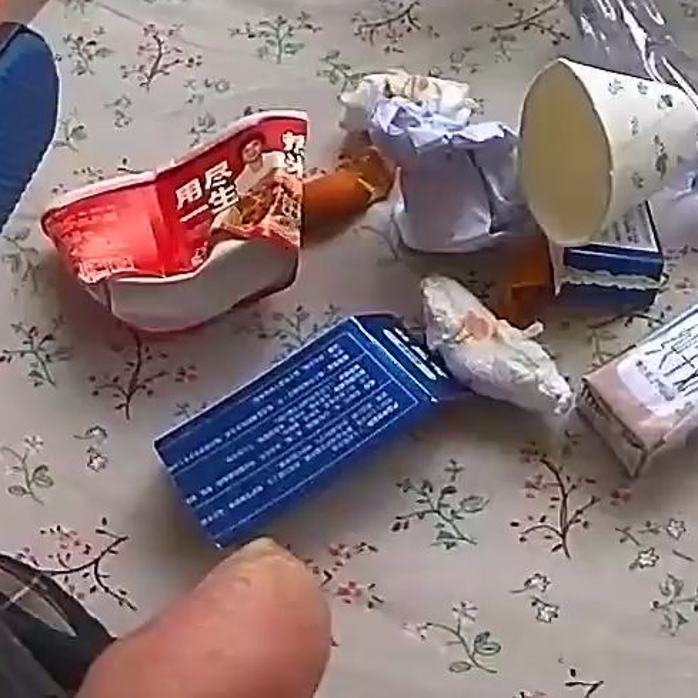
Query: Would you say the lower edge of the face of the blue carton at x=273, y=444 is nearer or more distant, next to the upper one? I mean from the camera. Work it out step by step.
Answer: Normal (right, down, forward): x=-0.03, y=-0.37, z=-0.93
Result: Nearer.
